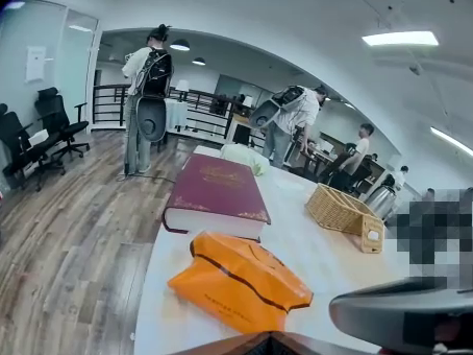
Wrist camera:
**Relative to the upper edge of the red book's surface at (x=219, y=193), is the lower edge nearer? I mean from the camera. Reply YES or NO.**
YES

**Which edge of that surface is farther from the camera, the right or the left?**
The right edge.

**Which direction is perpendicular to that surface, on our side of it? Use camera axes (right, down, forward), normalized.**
x=0.27, y=-0.89, z=-0.37

